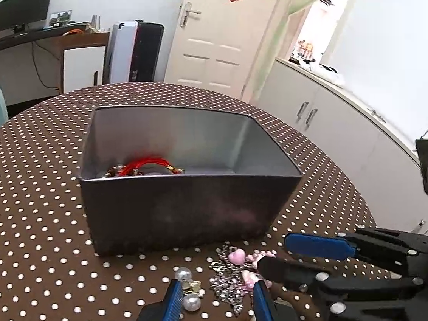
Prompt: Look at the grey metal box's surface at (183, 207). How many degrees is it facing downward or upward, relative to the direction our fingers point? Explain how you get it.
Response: Normal (right, down, forward): [0.31, 0.60, -0.74]
Fingers: [0.00, 0.02, 1.00]
Result: Downward by 40 degrees.

